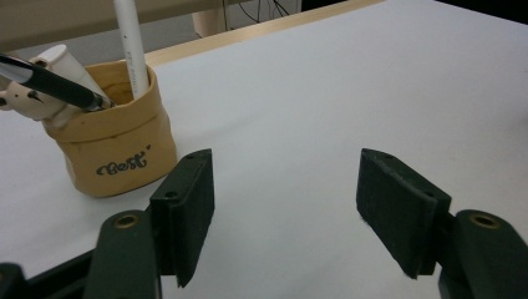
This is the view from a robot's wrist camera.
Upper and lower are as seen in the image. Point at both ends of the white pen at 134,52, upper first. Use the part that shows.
124,0 and 143,98

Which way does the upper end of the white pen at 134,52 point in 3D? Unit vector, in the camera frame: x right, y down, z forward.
[-0.05, -0.95, -0.32]

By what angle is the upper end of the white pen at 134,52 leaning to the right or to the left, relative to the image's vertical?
left by 11°

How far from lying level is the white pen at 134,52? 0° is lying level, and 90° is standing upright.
63°

